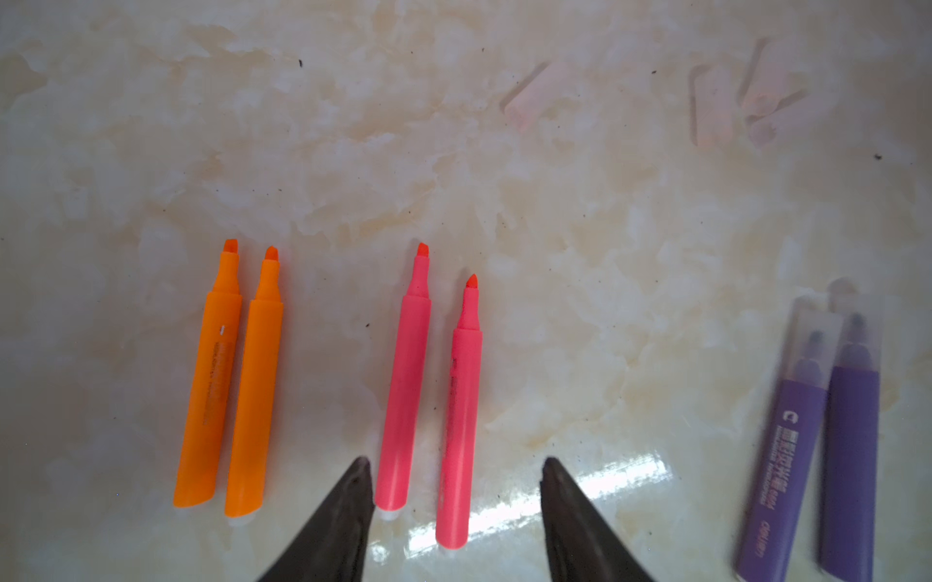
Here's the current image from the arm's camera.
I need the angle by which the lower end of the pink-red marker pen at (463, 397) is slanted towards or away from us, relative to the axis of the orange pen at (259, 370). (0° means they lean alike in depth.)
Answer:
0°
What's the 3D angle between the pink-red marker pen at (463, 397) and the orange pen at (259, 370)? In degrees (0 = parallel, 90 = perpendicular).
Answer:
2°
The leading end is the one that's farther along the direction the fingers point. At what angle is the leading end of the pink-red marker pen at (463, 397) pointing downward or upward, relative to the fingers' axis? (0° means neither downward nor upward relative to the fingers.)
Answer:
up by 57°
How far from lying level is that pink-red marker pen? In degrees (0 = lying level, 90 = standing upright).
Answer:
1°
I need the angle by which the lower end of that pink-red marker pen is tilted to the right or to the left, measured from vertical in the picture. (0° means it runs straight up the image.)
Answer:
left by 4°
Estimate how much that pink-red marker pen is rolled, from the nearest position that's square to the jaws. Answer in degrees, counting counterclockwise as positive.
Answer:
-6
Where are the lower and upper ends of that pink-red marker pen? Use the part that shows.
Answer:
(451, 549) and (472, 274)
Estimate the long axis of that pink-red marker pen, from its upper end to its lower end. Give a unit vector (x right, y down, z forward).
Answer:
[-0.08, 0.99, -0.12]
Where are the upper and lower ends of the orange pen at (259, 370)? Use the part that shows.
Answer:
(273, 247) and (242, 516)
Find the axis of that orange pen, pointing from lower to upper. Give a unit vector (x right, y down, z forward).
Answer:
[0.06, -0.99, 0.11]
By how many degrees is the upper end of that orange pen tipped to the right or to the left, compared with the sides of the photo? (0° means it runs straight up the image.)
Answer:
right by 7°
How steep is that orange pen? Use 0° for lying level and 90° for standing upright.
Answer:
1°
